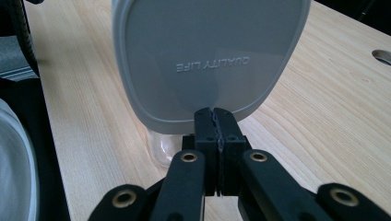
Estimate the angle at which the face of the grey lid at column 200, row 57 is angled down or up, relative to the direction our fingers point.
27 degrees down
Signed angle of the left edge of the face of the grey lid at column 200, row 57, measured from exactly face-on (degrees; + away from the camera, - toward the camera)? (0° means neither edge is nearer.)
-22
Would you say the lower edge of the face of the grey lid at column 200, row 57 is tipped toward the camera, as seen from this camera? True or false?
False
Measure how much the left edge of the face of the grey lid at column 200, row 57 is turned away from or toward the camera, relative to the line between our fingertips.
18 degrees toward
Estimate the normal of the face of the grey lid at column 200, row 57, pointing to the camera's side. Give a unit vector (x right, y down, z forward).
[0.32, 0.66, -0.68]
